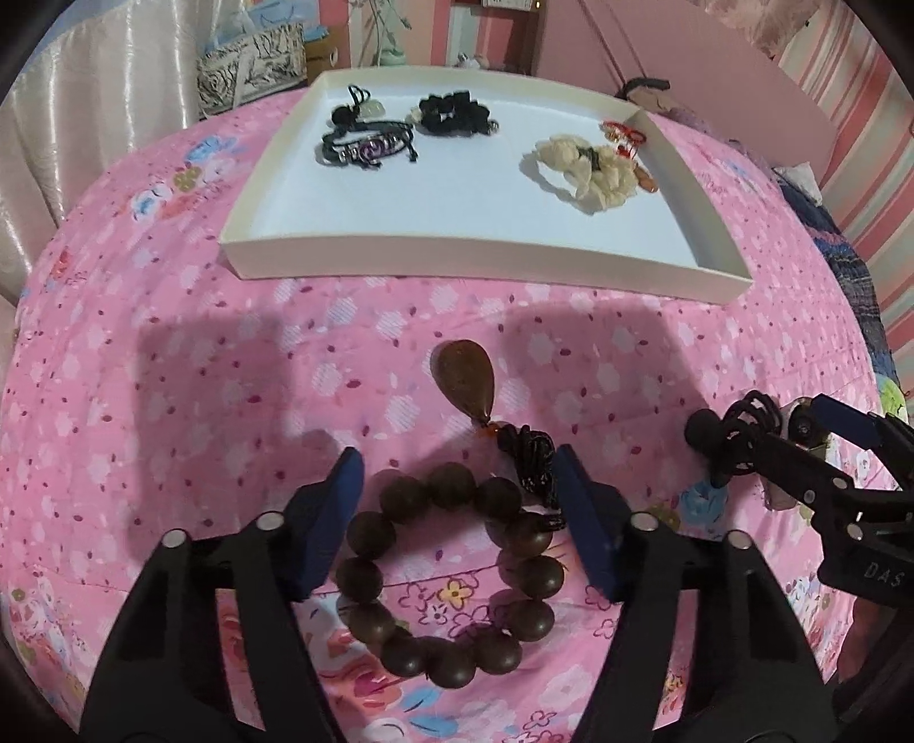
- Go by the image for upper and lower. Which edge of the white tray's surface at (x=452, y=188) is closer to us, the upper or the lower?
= The lower edge
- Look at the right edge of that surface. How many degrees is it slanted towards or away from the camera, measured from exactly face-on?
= Away from the camera by 8 deg
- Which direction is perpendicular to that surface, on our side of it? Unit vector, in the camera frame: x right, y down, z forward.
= x=0.10, y=-0.35, z=-0.93
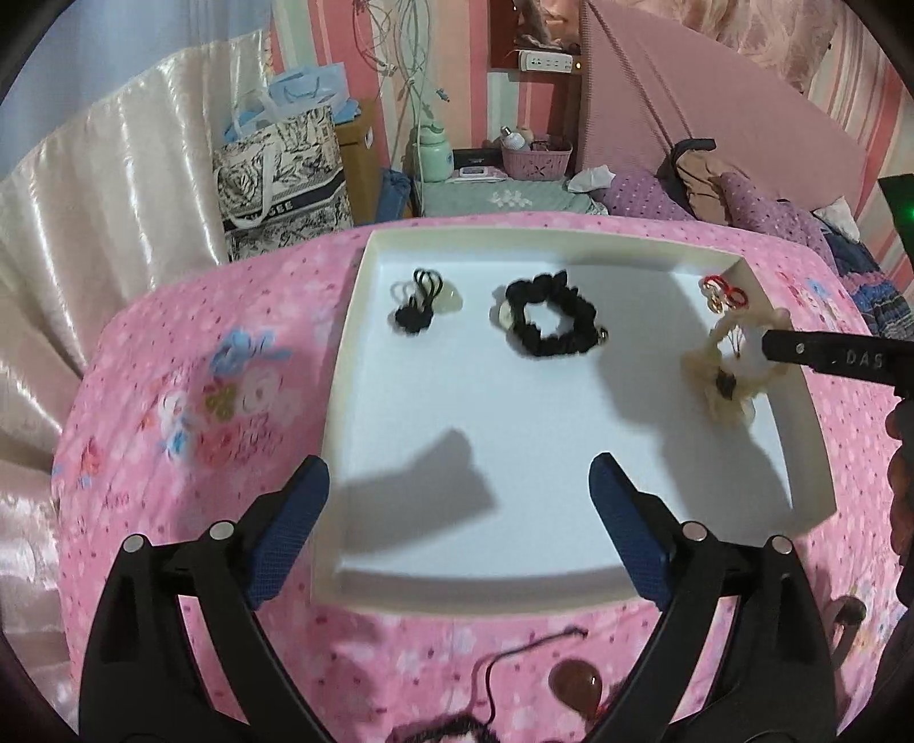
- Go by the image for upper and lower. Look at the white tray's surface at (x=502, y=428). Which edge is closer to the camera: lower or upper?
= The lower edge
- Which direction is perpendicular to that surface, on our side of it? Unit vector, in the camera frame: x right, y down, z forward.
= x=-0.02, y=-0.49, z=-0.87
